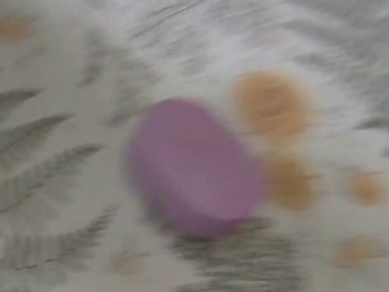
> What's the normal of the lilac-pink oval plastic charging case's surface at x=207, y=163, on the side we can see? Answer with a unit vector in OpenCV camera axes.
(0.39, -0.54, -0.75)
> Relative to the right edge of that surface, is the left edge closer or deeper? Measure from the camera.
Closer
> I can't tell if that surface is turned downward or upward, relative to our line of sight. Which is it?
Upward
